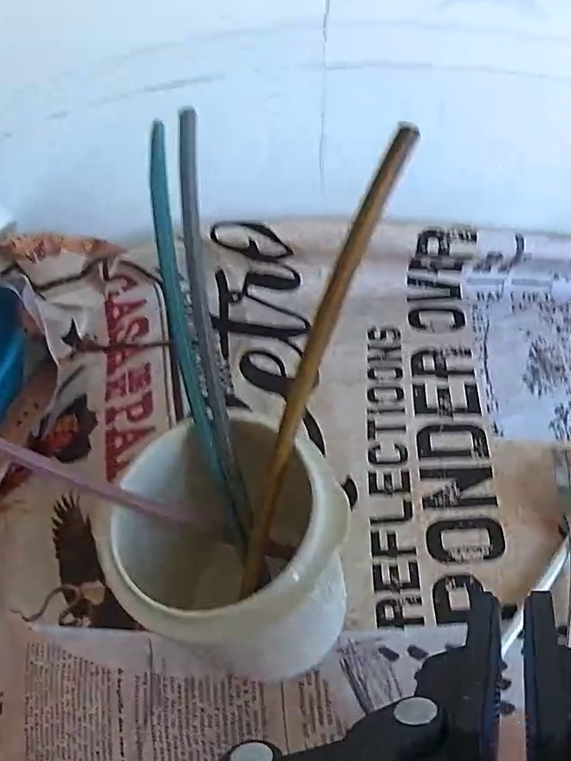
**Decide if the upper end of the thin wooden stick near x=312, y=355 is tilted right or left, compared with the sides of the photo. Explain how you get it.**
Ends: upper x=411, y=125; lower x=247, y=598
Result: Right.

